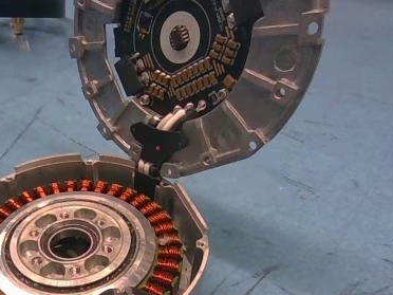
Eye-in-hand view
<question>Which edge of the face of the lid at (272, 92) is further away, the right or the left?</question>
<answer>left</answer>
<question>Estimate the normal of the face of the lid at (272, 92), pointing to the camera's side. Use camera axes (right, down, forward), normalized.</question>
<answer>(-0.53, 0.13, -0.84)</answer>
